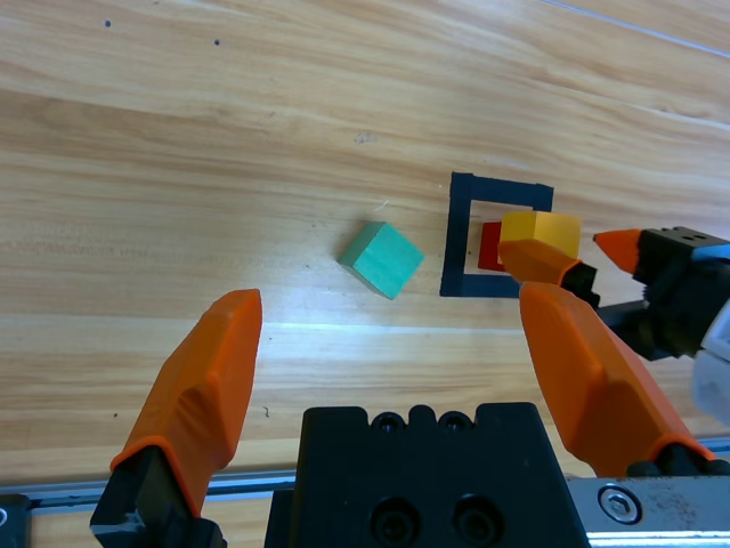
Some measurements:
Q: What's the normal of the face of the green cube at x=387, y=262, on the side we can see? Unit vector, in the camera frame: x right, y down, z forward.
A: (0.31, 0.09, -0.95)
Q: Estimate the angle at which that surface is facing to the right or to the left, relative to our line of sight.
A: Right by 21 deg
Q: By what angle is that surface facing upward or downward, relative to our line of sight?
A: Down by 4 deg
